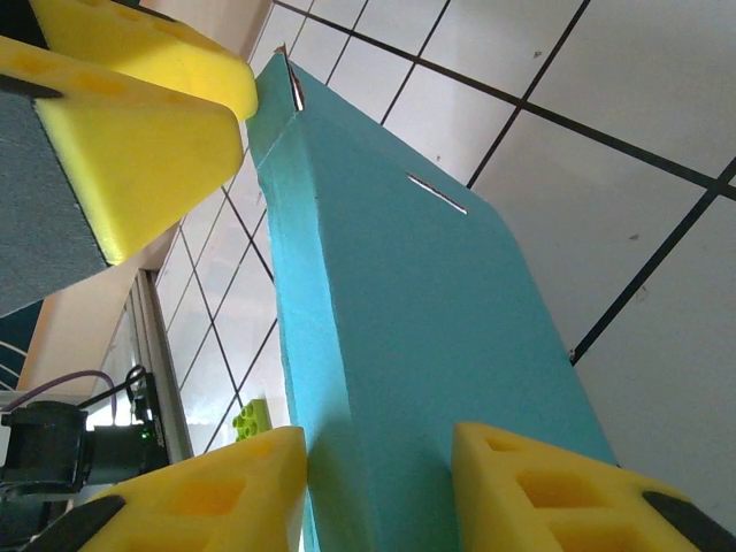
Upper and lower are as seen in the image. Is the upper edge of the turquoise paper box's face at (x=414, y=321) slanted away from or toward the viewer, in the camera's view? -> away
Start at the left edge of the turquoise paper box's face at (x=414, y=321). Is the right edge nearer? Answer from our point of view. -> no
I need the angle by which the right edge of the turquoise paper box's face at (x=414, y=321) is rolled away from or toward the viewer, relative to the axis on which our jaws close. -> away by 45°
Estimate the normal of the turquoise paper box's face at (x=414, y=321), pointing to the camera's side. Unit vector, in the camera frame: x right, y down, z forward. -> [0.69, -0.49, -0.54]
